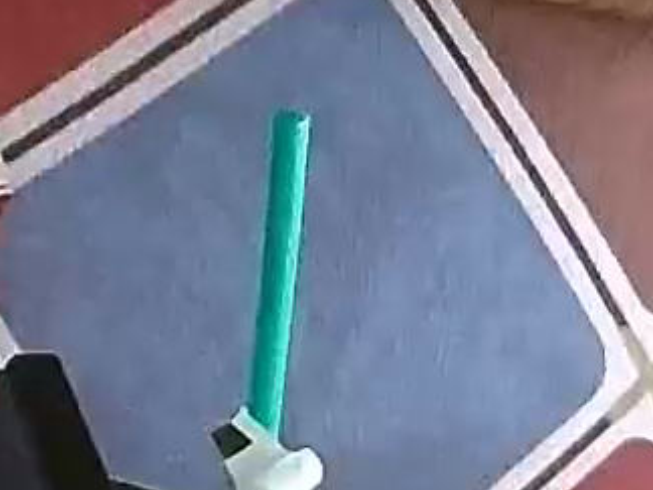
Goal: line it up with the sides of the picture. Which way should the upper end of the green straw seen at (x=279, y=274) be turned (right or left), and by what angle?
turn it left by 5°

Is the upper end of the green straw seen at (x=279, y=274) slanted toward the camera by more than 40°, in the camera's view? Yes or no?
no

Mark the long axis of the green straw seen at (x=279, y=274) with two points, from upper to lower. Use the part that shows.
(x=290, y=109) and (x=261, y=439)

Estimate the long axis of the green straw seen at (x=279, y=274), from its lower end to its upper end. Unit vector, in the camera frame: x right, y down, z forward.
(0.08, -0.93, -0.35)

